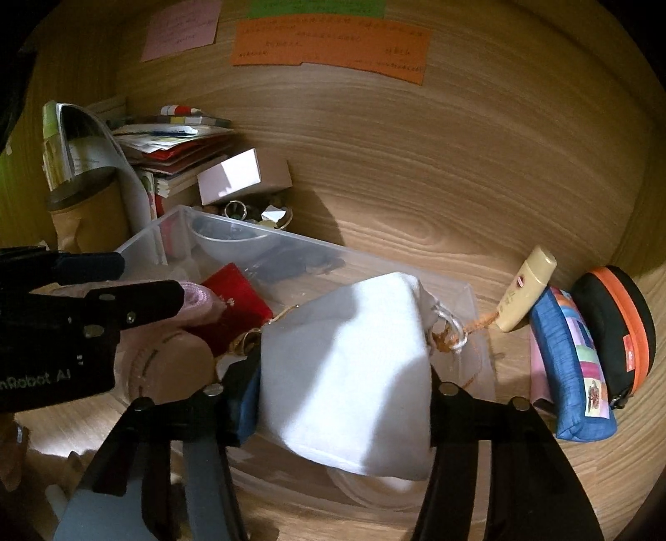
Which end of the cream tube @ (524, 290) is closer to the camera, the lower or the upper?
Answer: the upper end
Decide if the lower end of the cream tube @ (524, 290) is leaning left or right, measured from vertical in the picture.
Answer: left
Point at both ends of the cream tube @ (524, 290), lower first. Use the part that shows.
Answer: (498, 328) and (547, 250)
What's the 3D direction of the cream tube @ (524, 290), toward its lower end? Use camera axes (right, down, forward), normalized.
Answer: [-0.15, 0.80, 0.58]
